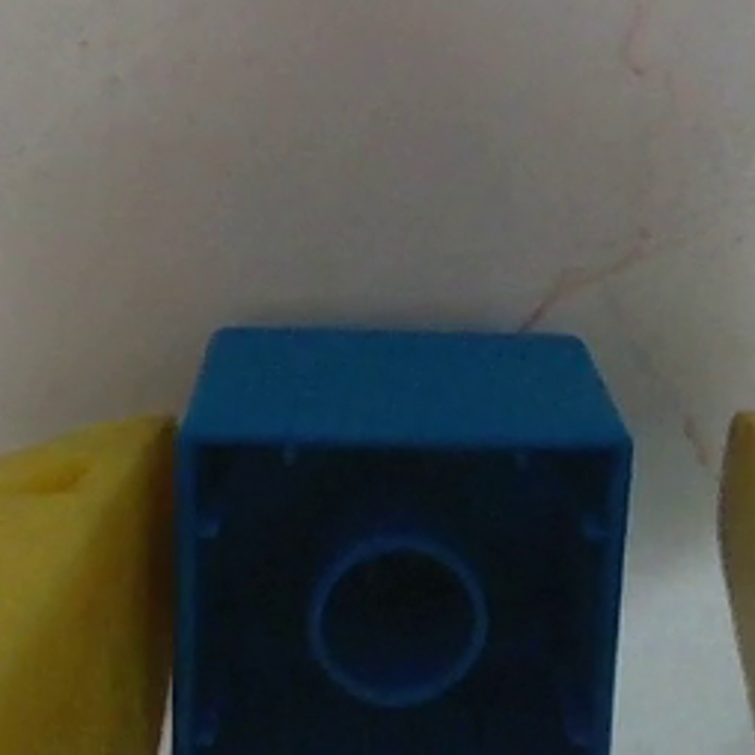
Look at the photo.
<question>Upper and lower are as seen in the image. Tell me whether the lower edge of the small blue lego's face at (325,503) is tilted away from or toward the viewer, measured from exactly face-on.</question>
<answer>away</answer>
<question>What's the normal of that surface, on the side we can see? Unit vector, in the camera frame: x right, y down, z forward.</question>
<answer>(0.02, 0.42, -0.91)</answer>
